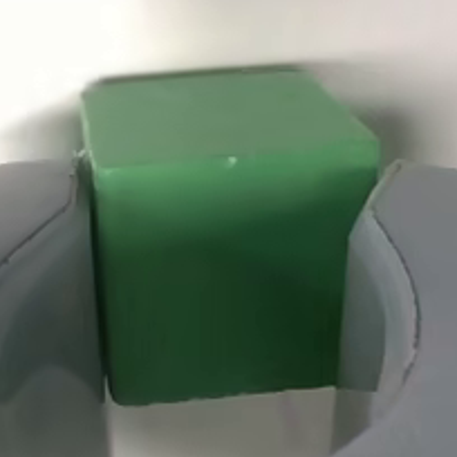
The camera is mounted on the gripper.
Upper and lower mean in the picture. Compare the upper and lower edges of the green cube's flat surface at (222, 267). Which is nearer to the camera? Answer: The upper edge
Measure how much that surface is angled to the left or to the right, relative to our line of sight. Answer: To the right by 9 deg
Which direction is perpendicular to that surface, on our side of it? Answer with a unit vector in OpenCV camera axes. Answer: x=0.15, y=0.37, z=-0.91
